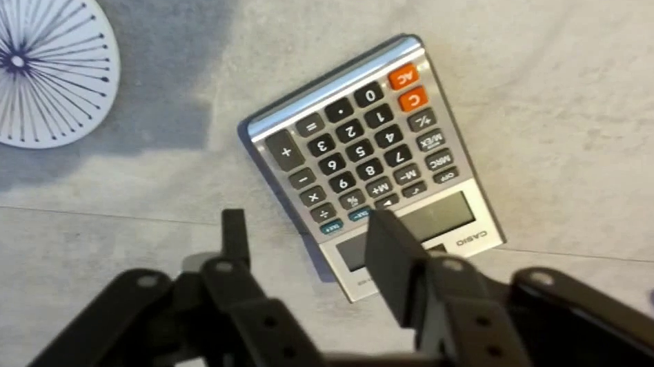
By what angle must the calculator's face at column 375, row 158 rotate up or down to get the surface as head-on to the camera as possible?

turn it up by 29°

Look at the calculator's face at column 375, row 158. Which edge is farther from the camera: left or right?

the right edge

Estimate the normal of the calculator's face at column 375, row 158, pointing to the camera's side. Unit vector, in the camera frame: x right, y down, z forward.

x=0.16, y=0.51, z=-0.85

